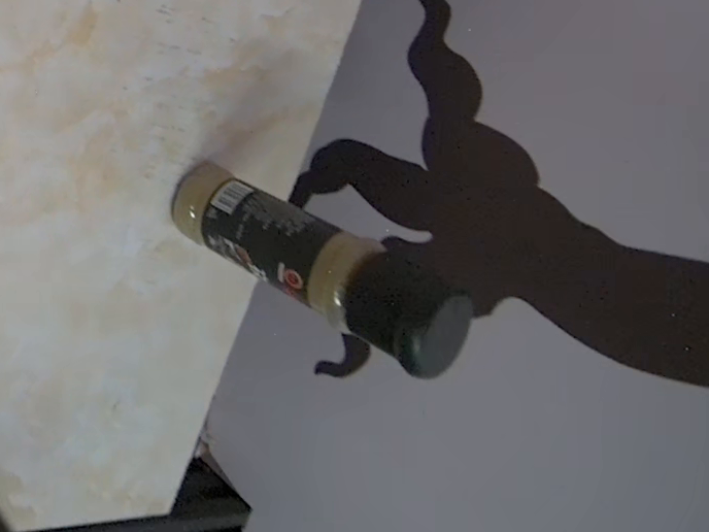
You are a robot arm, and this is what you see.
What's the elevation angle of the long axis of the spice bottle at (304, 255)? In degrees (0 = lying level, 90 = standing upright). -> 88 degrees
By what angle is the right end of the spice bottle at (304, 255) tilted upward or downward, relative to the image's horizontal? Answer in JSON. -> {"direction": "down", "degrees": 29}
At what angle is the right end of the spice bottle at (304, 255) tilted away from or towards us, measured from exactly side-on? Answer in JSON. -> {"direction": "towards", "degrees": 25}
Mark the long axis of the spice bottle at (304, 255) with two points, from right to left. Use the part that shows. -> (463, 342) and (178, 186)
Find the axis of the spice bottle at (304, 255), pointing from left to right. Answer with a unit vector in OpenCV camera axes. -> (0.83, 0.41, -0.38)
